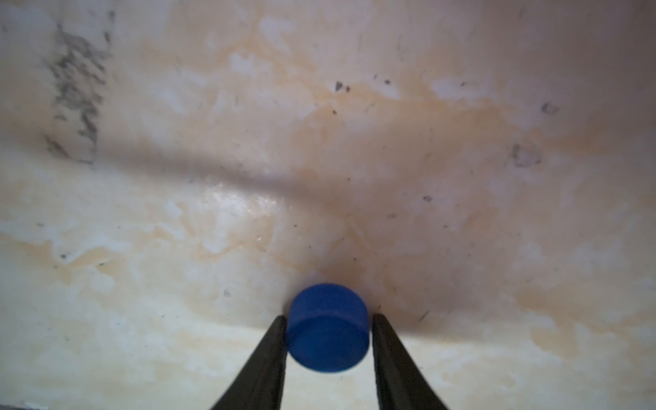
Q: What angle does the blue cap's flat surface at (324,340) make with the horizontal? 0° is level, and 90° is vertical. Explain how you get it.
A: Normal (right, down, forward): x=-0.03, y=0.36, z=-0.93
Up: x=-0.03, y=0.41, z=-0.91
Result: 3°
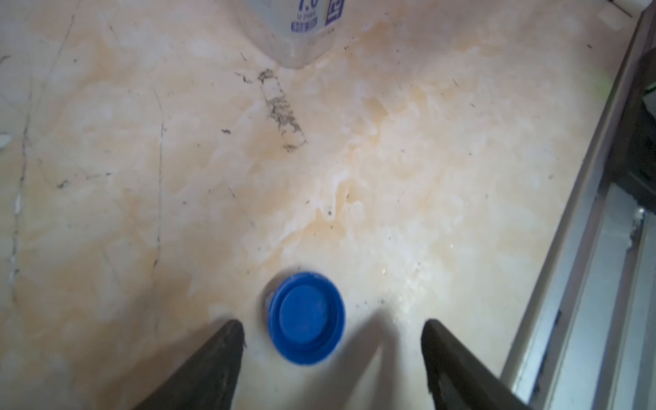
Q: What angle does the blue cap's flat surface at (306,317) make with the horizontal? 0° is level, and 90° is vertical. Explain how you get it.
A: Normal (right, down, forward): x=0.17, y=-0.30, z=-0.94
Up: x=0.17, y=-0.33, z=-0.93
Result: 2°
